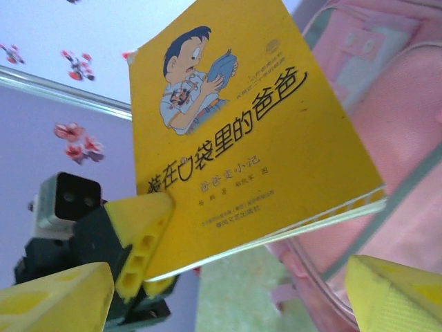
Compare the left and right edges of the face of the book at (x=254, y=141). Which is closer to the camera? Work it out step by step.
Normal (right, down, forward): x=-0.60, y=-0.28, z=-0.75
Result: Right.
